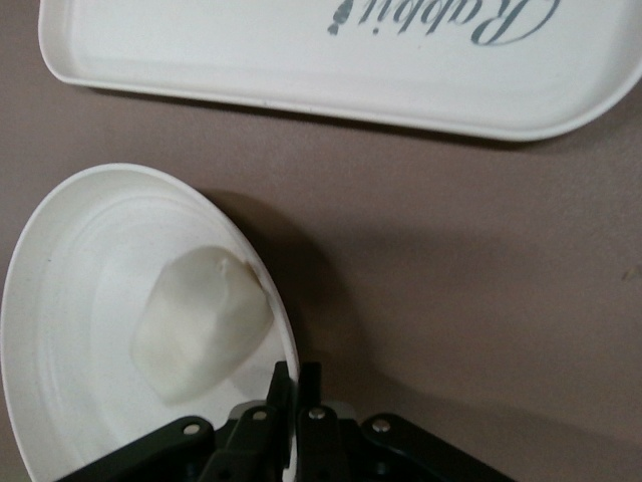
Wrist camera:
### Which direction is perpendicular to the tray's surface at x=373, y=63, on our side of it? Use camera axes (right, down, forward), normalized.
(-0.41, 0.03, -0.91)

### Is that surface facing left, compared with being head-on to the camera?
yes

